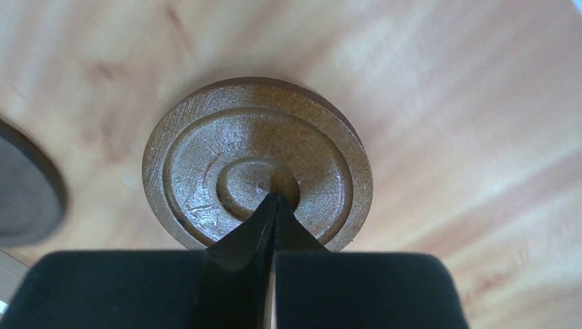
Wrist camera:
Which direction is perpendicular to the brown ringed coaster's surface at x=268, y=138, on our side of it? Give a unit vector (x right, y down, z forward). x=-0.07, y=0.44, z=-0.89
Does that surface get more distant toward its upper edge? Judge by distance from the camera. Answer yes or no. No.
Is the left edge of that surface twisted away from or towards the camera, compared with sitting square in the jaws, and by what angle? Away from the camera by 4 degrees.
